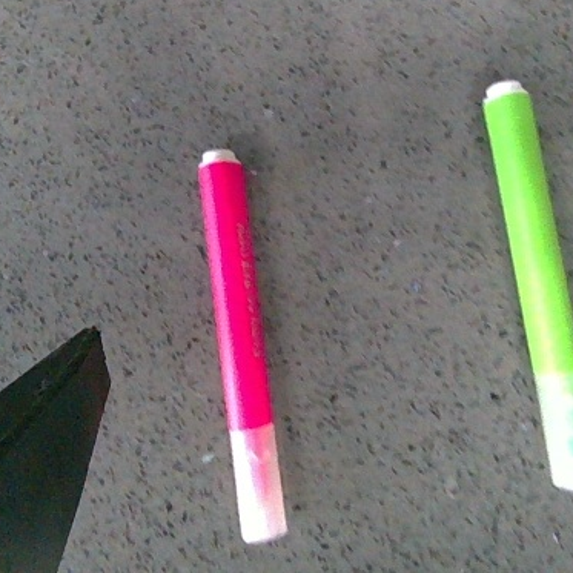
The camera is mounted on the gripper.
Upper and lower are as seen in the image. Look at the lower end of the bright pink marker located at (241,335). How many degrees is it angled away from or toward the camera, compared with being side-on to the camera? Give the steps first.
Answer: Ends: lower (264,541); upper (220,149)
Axis, upper to lower (right, down, forward): [0.13, 0.99, -0.08]
Result: 0°
